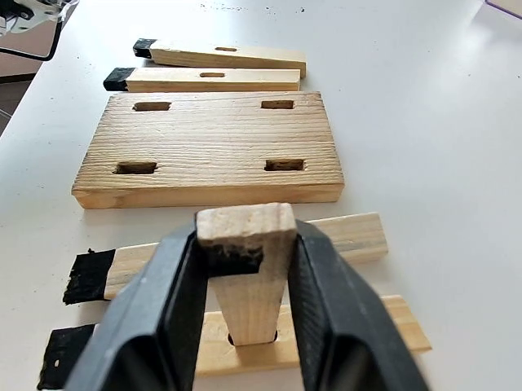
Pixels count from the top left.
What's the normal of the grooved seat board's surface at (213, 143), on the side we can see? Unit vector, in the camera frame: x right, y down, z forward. [0.03, -0.57, -0.82]
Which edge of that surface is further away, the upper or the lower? the upper edge
